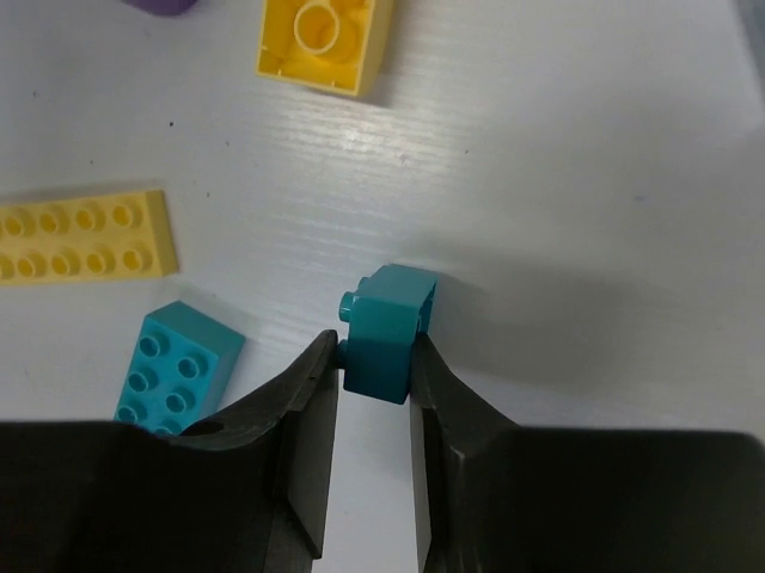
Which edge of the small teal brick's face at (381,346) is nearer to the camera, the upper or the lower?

upper

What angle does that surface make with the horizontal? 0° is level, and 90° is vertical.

3 deg

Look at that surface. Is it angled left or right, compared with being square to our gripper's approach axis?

left

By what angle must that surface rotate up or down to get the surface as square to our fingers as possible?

turn it 37 deg down

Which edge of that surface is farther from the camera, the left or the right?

left

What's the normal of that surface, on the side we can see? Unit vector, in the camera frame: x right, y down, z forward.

[-0.17, 0.22, -0.96]

